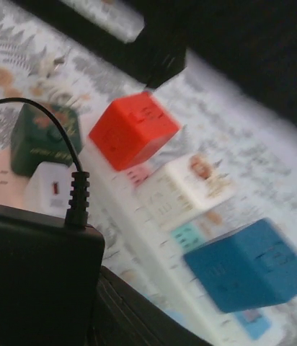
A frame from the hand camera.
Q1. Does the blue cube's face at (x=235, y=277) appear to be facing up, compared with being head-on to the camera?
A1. no

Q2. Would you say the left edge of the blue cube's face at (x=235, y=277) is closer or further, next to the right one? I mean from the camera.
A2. further

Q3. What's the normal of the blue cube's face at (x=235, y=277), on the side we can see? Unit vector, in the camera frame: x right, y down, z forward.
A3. x=-0.60, y=0.22, z=-0.77

